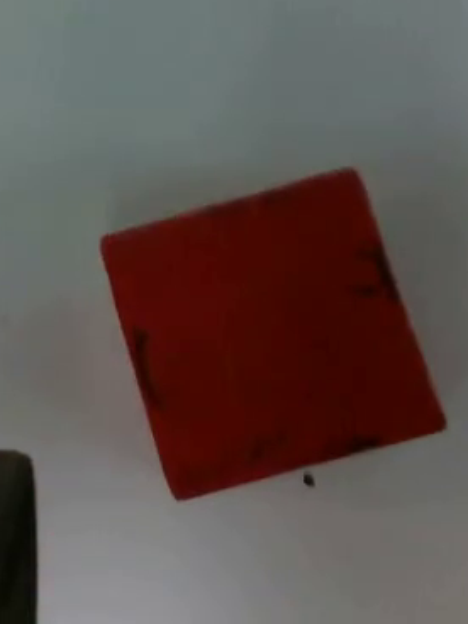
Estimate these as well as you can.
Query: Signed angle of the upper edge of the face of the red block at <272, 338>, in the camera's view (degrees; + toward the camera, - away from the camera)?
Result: -5
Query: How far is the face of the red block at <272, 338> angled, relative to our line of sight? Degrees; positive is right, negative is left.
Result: 5
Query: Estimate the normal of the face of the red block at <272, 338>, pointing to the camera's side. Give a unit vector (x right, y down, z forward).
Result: (0.05, -0.11, -0.99)
